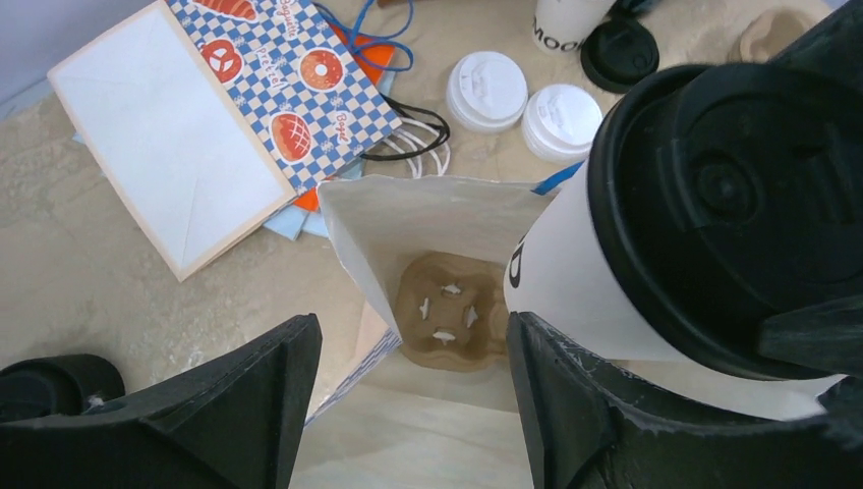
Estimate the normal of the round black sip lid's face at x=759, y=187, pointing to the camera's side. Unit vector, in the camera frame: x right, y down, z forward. x=0.21, y=-0.31, z=-0.93
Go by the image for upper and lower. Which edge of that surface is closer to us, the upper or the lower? Lower.
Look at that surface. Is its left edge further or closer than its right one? Closer.
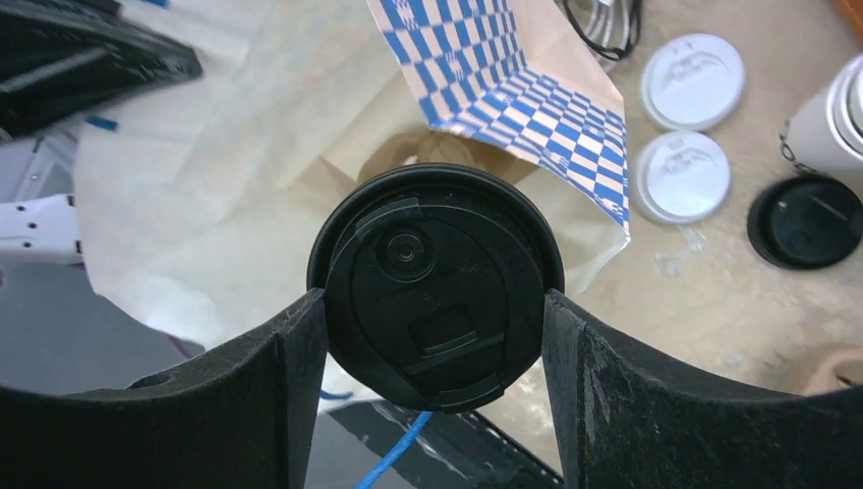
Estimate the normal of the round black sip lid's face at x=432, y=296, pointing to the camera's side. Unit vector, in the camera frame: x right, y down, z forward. x=-0.06, y=0.22, z=-0.97
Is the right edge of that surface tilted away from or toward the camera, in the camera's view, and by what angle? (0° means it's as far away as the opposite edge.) 4 degrees toward.
